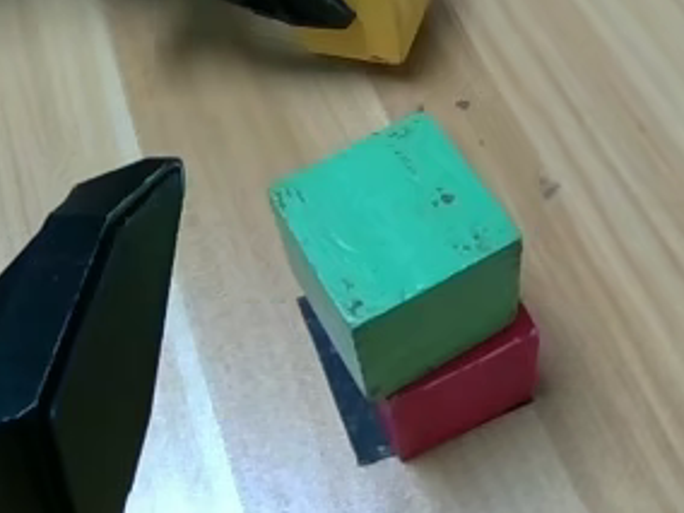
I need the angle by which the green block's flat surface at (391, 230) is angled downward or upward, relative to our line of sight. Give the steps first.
Normal (right, down, forward): x=-0.15, y=-0.53, z=-0.83
Result: 34° up
